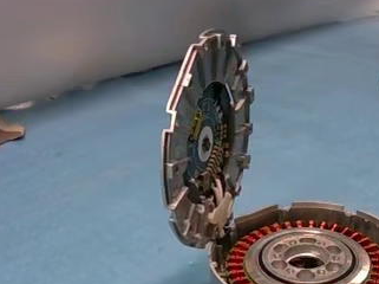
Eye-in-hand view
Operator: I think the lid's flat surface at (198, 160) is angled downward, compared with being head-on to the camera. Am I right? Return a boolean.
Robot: true
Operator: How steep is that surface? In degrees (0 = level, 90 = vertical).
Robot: 89 degrees
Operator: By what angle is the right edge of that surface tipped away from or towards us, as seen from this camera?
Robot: 63 degrees away
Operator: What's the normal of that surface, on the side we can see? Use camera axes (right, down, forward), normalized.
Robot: x=0.87, y=0.12, z=-0.48
